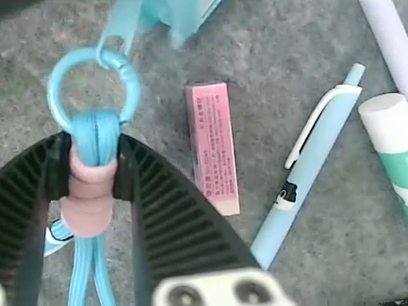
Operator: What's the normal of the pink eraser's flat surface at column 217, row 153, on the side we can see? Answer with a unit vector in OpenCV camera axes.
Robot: (0.24, 0.17, -0.95)
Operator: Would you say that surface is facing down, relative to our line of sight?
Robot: Yes
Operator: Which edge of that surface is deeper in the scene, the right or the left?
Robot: Right
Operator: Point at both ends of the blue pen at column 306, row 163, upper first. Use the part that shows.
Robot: column 356, row 62 and column 256, row 264
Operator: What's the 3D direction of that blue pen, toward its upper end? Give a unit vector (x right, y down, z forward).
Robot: (0.45, -0.89, -0.06)
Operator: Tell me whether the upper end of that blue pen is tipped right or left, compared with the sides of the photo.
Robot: Right
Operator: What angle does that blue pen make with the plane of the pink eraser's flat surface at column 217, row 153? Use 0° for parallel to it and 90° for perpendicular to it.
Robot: 1°
